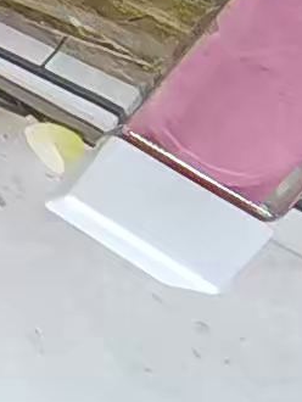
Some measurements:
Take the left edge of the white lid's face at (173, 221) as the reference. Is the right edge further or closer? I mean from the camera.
further

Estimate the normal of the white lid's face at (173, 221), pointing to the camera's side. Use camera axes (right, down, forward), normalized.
[0.43, -0.06, -0.90]

